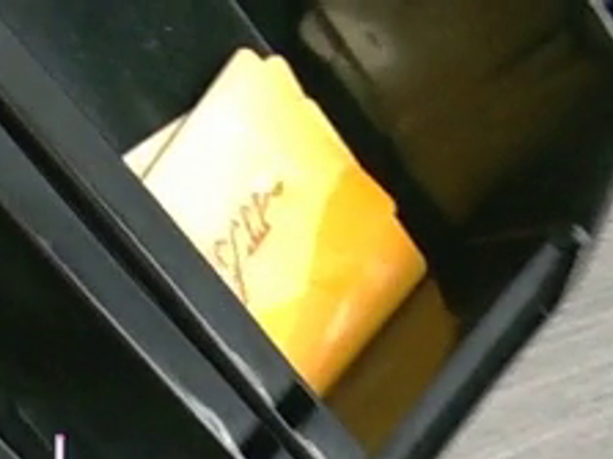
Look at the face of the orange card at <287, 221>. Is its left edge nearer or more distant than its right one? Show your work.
Normal (right, down, forward): x=0.55, y=-0.29, z=-0.79
Result: nearer

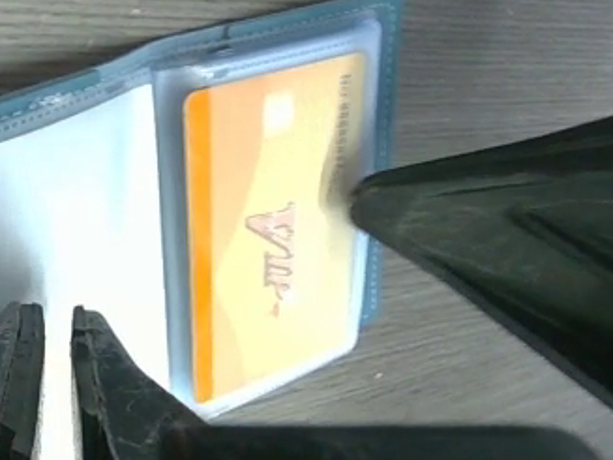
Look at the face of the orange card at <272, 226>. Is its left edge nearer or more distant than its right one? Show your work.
Normal (right, down, forward): x=0.72, y=0.31, z=-0.63
Result: nearer

